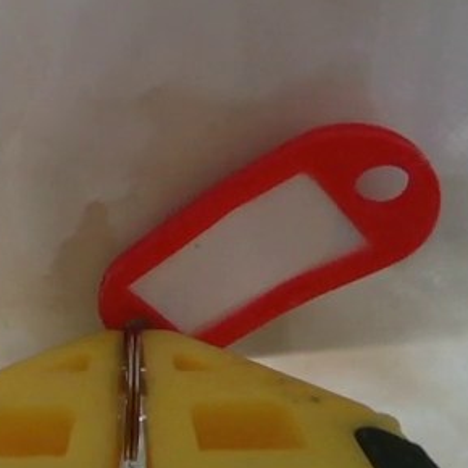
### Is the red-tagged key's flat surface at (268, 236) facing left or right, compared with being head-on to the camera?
Right.

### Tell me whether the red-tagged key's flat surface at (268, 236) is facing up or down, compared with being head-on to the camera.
Down.

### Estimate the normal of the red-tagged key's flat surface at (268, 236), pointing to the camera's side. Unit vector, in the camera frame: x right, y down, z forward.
(0.19, 0.59, -0.78)

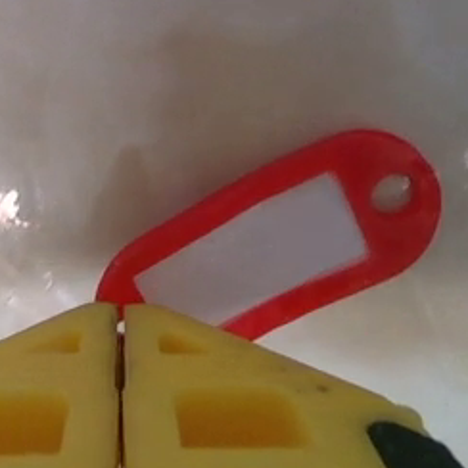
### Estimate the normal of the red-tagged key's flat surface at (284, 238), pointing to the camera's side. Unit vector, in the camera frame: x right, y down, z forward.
(0.06, 0.49, -0.87)

